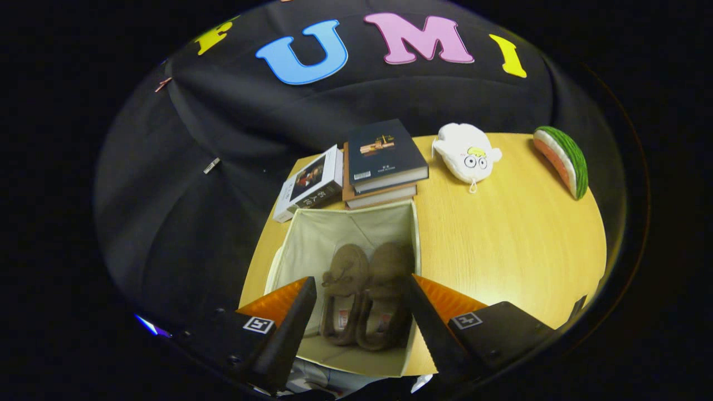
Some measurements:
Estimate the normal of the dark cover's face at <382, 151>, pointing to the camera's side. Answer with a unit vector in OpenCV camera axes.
(-0.35, -0.59, -0.72)
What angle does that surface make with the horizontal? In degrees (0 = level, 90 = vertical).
1 deg
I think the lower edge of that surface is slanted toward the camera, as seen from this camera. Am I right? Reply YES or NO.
YES
